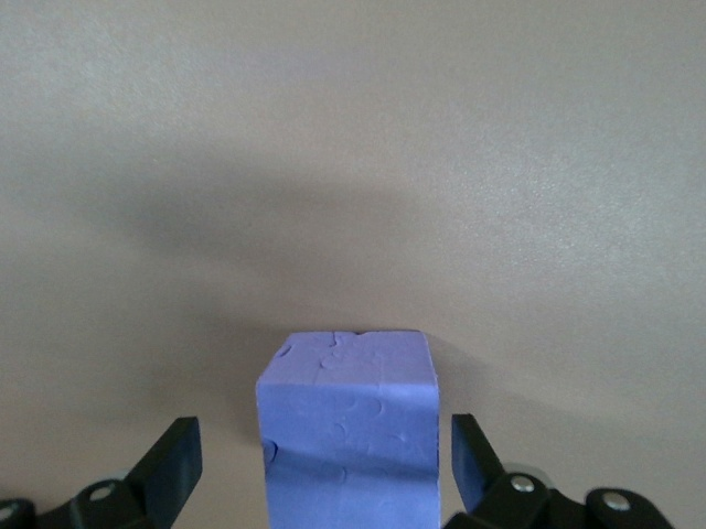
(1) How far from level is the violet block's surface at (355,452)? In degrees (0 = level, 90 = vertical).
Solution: 5 degrees.
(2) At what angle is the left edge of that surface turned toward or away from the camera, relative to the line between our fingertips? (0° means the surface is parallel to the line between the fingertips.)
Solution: Away by 4 degrees.
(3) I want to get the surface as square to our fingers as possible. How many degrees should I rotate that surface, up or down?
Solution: Turn it down by 3 degrees.
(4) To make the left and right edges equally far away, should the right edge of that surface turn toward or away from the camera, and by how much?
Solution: Turn it away from the camera by 4 degrees.
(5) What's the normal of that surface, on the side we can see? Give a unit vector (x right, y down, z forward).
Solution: [-0.07, 0.07, -1.00]
